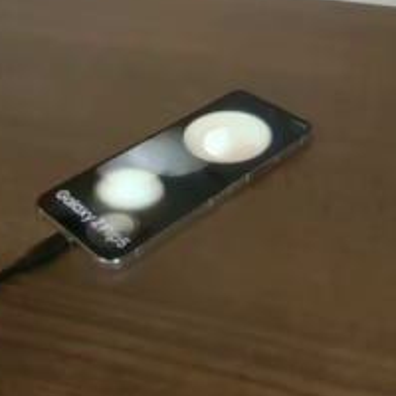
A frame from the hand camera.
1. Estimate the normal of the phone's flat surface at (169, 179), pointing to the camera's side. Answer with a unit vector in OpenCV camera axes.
[-0.03, -0.76, -0.65]
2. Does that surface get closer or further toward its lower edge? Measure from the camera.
closer
